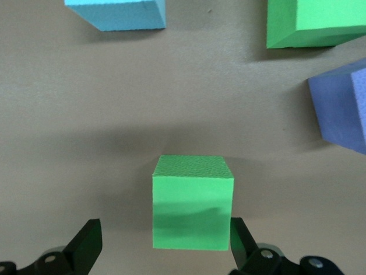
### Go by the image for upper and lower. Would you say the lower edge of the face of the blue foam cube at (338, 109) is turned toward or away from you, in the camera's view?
away

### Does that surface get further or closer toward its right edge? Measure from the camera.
closer

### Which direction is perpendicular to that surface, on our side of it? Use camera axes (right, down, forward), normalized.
[-0.95, 0.31, 0.07]

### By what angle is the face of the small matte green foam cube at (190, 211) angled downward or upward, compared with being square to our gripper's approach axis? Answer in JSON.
{"direction": "down", "degrees": 2}

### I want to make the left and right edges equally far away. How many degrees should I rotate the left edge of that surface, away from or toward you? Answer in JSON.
{"turn": "toward", "degrees": 1}

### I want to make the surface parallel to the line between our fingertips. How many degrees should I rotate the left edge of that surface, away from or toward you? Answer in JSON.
{"turn": "toward", "degrees": 4}

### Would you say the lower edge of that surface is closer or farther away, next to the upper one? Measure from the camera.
farther away

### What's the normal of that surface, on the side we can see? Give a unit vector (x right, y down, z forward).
[-0.05, 0.13, -0.99]

